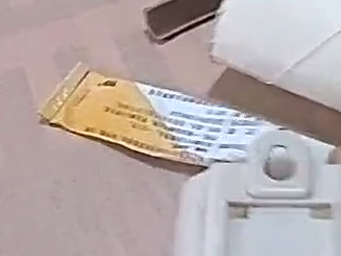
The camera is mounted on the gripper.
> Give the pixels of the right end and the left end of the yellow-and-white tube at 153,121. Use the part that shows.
261,152 and 45,91
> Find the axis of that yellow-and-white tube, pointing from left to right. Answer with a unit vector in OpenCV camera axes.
x=0.84, y=0.23, z=-0.49
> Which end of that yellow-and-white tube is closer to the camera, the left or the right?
Right.
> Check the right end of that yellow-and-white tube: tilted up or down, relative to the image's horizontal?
Down.
